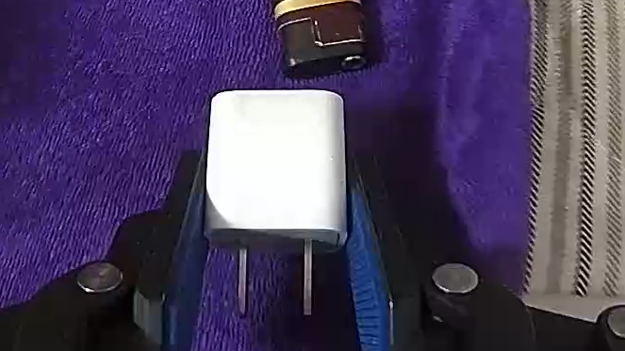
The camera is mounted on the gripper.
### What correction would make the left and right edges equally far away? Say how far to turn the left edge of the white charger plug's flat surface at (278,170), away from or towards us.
turn it 3° towards us

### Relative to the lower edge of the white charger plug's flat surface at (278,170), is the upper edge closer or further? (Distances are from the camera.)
further

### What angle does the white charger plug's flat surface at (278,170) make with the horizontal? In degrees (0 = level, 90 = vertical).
2°

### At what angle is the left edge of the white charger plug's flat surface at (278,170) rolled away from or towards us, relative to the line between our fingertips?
3° away

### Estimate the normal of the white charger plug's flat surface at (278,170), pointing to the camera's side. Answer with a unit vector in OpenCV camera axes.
(0.00, -0.26, -0.97)

